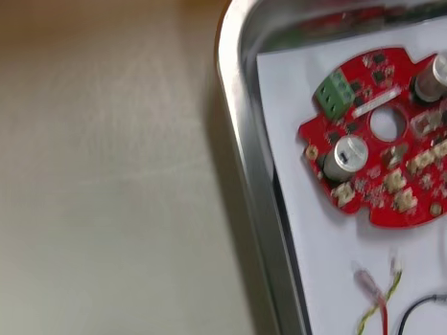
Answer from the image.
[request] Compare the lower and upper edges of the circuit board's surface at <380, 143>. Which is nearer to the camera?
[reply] the lower edge
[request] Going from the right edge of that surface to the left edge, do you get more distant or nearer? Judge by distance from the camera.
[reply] nearer
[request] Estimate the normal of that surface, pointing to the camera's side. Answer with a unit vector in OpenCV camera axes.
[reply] x=0.09, y=-0.36, z=-0.93
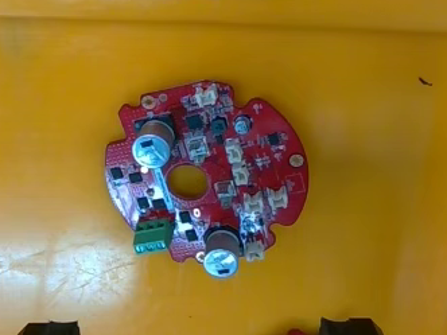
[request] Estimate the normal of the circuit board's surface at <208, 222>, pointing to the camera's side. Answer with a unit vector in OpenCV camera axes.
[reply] x=-0.05, y=0.50, z=-0.87
